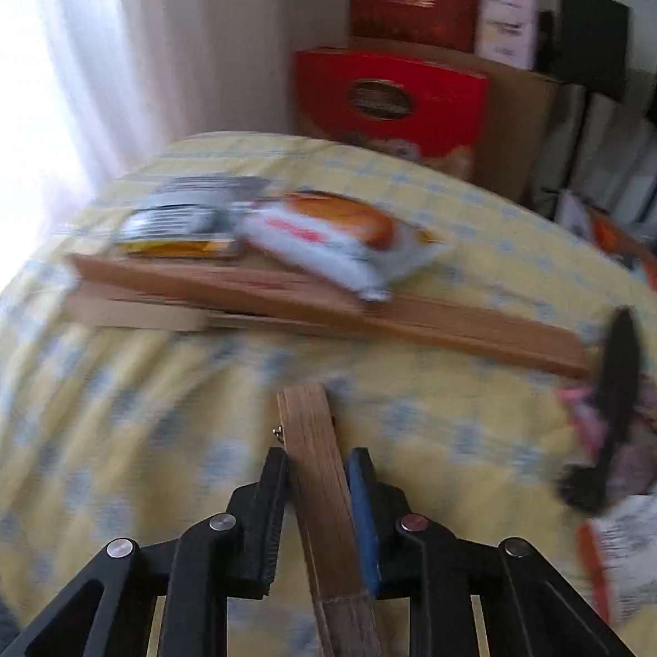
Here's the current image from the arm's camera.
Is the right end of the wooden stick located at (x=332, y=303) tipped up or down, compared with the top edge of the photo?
down

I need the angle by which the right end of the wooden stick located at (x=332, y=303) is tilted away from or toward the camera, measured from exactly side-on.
toward by 6°

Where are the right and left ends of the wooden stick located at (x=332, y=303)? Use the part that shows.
(x=589, y=365) and (x=70, y=270)

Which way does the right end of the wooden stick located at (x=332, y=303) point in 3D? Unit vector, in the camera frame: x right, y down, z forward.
(0.98, 0.18, -0.05)

